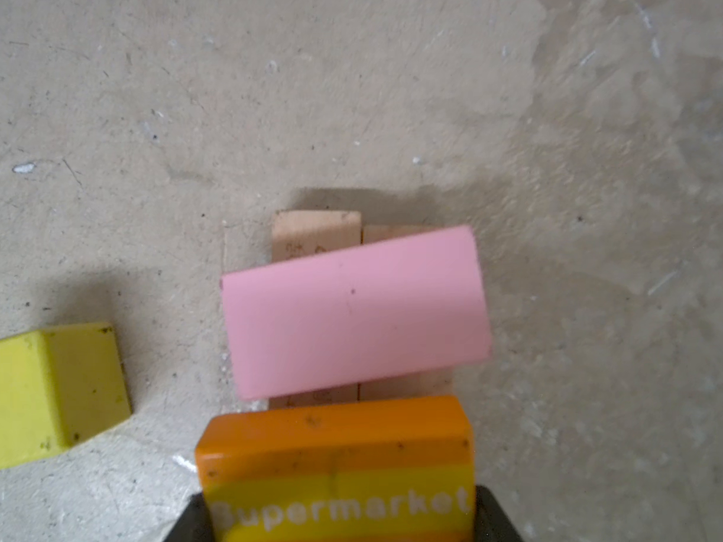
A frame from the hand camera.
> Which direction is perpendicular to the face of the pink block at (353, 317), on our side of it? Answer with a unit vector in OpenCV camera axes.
x=-0.02, y=-0.02, z=-1.00
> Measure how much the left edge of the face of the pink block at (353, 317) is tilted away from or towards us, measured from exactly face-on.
2 deg away
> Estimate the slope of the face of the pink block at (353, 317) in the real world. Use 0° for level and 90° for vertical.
2 deg
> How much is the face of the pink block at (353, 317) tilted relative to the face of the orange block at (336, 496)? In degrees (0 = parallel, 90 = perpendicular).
7 deg
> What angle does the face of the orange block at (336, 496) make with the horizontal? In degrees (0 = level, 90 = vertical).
9 deg
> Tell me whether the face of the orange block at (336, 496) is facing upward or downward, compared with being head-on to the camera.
Down
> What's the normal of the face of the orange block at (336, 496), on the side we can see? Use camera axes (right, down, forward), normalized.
x=0.03, y=0.10, z=-0.99
